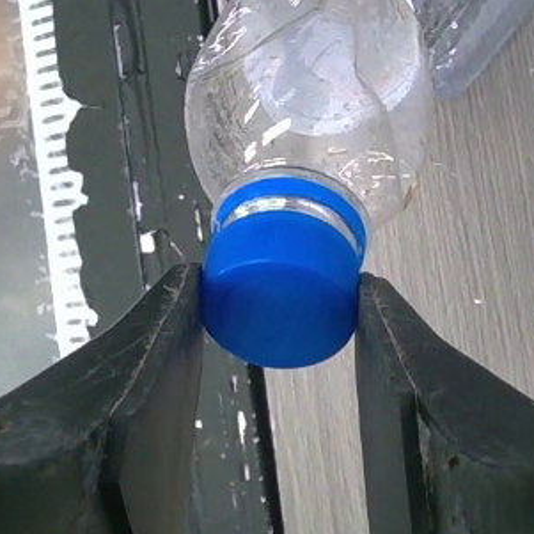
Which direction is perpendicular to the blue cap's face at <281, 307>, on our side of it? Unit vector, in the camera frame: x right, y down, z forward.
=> (-0.08, 0.54, -0.84)
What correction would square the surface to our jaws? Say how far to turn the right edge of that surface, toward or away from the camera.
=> Turn it away from the camera by 3°.
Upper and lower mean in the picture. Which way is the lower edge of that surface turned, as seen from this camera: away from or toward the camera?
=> Away from the camera.
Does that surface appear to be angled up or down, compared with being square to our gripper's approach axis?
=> Up.
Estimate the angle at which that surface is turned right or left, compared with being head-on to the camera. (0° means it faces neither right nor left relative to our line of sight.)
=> Left by 5°.
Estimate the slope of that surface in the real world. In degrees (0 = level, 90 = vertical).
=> 32°.
